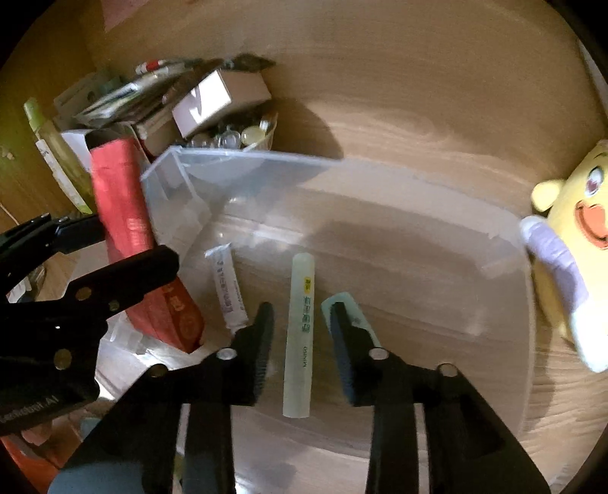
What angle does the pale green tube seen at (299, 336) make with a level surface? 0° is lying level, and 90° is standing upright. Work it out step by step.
Ends: lower (295, 418); upper (303, 252)
Axis, upper to lower (right, down, forward): (-0.04, 0.84, -0.54)
Up: (-0.07, -0.55, -0.83)
Result: 1 degree
